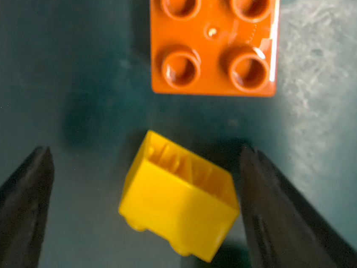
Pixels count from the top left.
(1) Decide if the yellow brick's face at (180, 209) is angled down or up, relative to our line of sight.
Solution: down
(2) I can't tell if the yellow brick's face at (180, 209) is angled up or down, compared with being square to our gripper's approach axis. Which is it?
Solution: up
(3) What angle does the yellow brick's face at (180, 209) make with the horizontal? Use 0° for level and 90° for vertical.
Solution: 1 deg
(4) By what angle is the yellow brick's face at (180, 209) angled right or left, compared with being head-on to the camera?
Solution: 2 deg left
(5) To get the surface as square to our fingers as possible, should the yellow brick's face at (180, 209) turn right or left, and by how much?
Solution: turn it 7 deg right
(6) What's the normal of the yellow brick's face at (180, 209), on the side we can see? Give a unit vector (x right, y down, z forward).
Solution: [-0.02, 0.51, -0.86]
